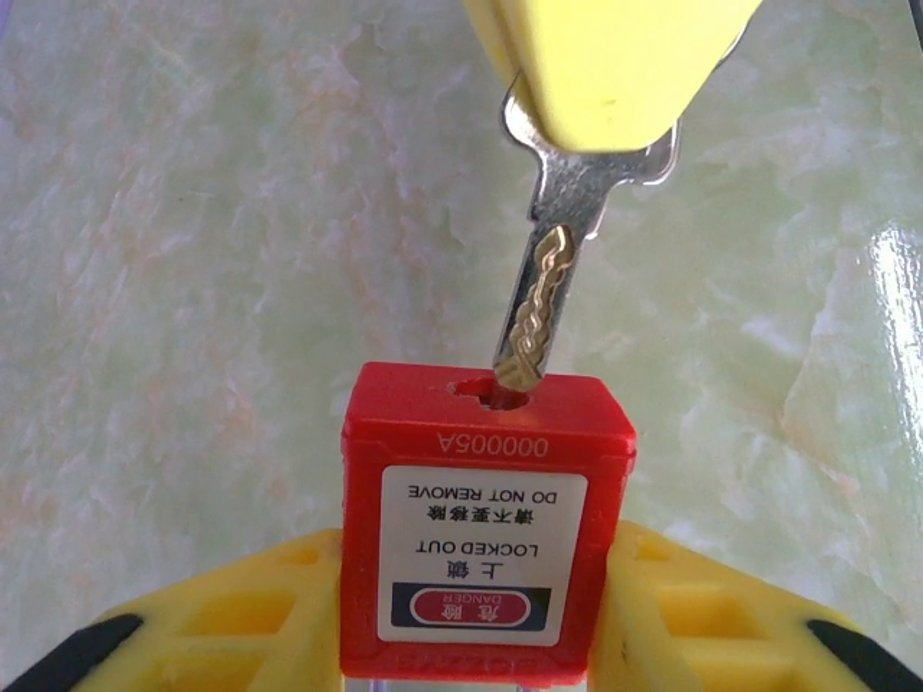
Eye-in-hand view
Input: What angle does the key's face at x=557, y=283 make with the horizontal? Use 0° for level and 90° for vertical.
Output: 34 degrees.
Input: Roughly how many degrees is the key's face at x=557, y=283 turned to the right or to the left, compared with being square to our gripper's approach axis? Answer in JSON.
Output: {"direction": "right", "degrees": 3}
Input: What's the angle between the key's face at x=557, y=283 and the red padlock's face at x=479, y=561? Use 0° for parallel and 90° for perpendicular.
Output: 14 degrees.
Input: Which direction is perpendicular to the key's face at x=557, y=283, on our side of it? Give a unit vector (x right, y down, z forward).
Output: (0.04, 0.13, -0.99)
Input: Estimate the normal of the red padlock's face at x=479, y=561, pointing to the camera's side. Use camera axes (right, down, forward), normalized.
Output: (0.03, 0.37, -0.93)
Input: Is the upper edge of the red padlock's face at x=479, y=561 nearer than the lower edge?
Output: Yes.
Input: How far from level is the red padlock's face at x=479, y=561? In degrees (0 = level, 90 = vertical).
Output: 44 degrees.
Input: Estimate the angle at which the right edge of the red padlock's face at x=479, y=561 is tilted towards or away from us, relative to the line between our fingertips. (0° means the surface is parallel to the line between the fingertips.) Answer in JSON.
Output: {"direction": "away", "degrees": 3}
